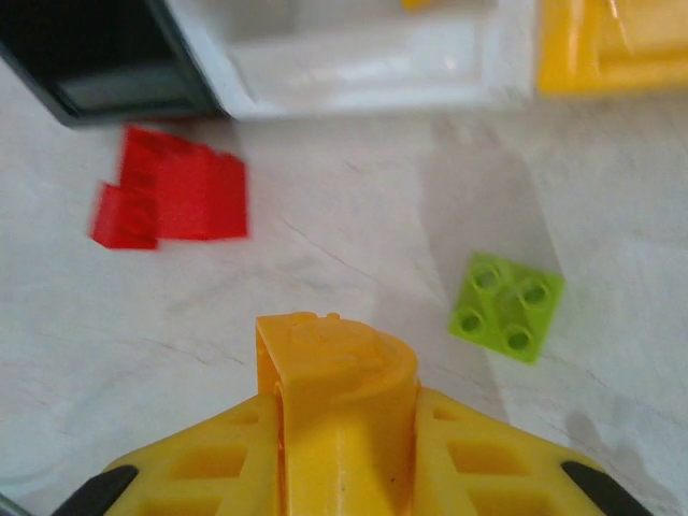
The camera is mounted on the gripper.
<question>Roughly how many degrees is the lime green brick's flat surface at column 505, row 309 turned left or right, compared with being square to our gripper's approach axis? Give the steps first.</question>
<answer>Normal (right, down, forward): x=-0.38, y=-0.07, z=-0.92
Fingers: x=-0.01, y=-0.44, z=0.90
Result: left by 26°</answer>
